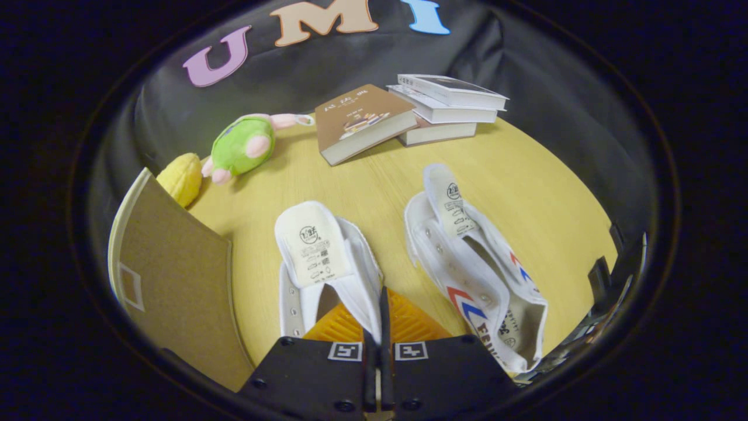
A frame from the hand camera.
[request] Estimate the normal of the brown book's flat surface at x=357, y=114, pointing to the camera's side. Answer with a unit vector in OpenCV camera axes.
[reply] x=-0.37, y=-0.46, z=-0.81
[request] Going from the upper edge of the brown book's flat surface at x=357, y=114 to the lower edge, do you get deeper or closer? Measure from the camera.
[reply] Closer.
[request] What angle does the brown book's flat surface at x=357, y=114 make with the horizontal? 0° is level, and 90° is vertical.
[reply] 18 degrees.
